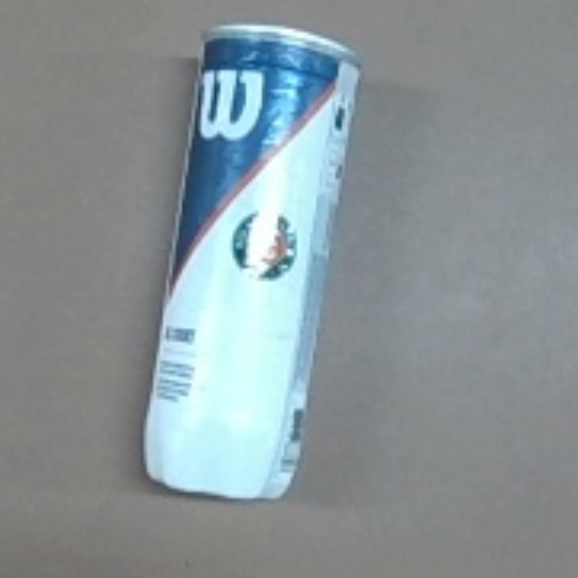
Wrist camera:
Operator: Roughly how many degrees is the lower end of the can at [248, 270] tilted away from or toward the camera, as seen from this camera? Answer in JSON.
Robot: {"direction": "toward", "degrees": 3}
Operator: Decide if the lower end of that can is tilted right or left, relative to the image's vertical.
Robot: Left.
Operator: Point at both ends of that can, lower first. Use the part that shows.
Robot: [215, 496] and [284, 28]
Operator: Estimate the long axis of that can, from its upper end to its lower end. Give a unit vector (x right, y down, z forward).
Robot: x=-0.15, y=0.99, z=-0.05
